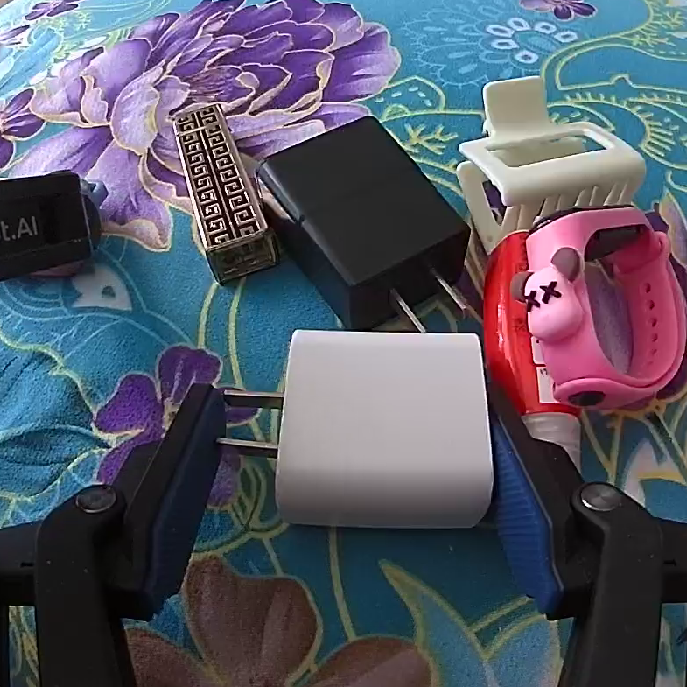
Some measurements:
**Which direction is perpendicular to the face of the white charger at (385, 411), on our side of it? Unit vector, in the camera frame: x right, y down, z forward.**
[-0.05, -0.54, -0.84]

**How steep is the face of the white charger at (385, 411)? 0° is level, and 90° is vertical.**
2 degrees

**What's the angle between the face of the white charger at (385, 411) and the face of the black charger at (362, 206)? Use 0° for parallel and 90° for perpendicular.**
9 degrees

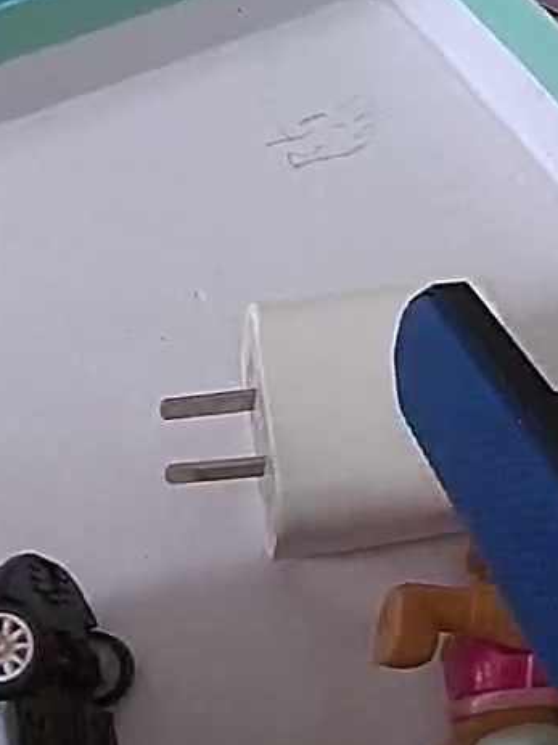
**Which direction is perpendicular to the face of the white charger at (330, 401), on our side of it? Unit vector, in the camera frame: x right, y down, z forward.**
[0.11, -0.43, -0.89]

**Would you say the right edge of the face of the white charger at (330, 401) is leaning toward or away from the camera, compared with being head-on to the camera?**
away from the camera

